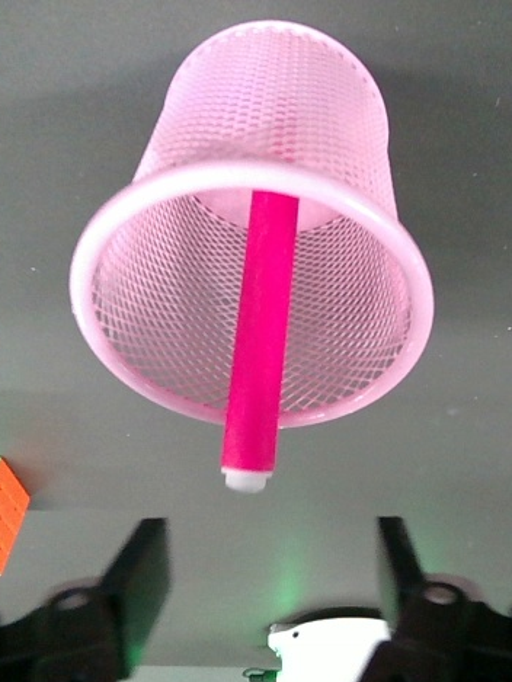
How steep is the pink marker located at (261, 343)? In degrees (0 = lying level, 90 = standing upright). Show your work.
Ends: upper (276, 193); lower (246, 492)
Axis, lower to upper (right, down, forward): (0.10, -0.99, 0.08)
Up: (-0.08, 0.72, -0.69)
Result: 51 deg
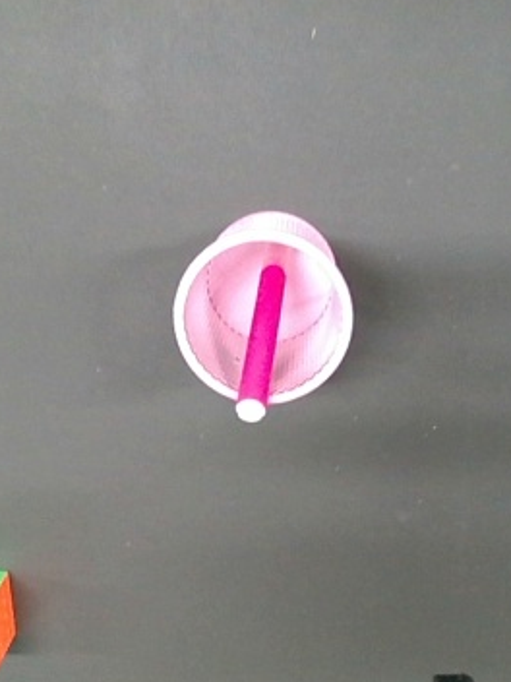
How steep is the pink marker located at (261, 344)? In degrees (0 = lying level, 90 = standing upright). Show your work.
Ends: upper (274, 265); lower (249, 421)
Axis, lower to upper (right, down, forward): (0.13, -0.74, 0.66)
Up: (-0.05, 0.28, -0.96)
Result: 58 deg
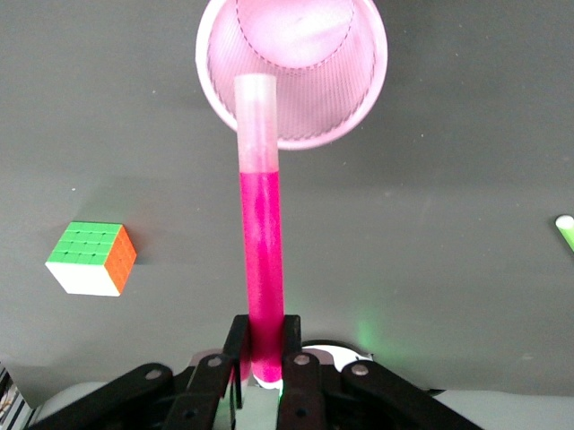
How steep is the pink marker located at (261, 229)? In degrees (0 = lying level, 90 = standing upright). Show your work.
Ends: upper (254, 74); lower (270, 386)
Axis, lower to upper (right, down, forward): (-0.03, -0.97, -0.22)
Up: (-0.04, 0.72, -0.69)
Result: 33 deg
